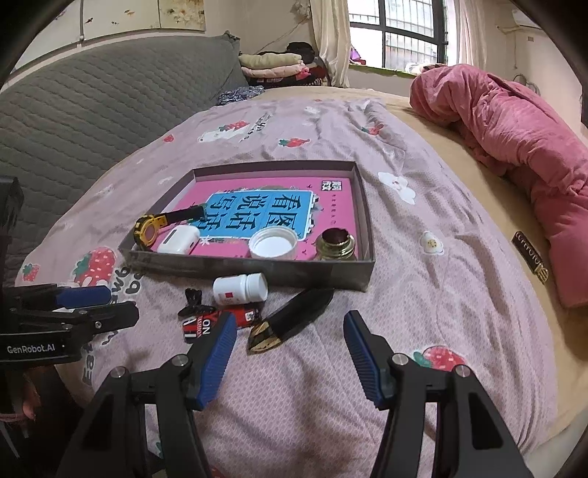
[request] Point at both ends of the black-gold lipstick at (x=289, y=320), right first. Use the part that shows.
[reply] (x=332, y=288) and (x=246, y=350)
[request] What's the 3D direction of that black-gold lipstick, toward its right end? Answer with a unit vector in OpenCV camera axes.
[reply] x=0.80, y=-0.56, z=0.20
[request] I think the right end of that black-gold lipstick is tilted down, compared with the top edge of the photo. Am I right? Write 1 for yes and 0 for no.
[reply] 0
